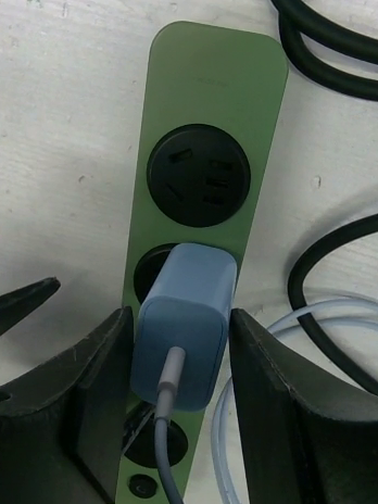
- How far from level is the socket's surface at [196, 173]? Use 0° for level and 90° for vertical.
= 1°
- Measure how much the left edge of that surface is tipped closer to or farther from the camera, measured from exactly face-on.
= Farther from the camera by 7°
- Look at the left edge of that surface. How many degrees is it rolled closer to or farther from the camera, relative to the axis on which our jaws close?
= Farther from the camera by 8°
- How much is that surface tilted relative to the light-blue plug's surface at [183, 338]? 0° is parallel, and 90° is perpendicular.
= 5°
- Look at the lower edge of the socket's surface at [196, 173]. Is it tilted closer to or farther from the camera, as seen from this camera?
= Farther from the camera
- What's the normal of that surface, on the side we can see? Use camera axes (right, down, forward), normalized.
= (-0.13, 0.38, -0.91)
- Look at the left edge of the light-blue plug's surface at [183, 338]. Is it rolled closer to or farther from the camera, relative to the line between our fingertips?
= Farther from the camera
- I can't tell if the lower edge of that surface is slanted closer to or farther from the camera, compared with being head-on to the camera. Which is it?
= Farther from the camera
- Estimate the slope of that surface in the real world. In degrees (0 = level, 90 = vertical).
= 6°
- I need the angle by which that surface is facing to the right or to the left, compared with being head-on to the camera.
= To the left by 12°
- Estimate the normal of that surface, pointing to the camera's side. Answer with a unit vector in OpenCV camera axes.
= (-0.17, 0.30, -0.94)
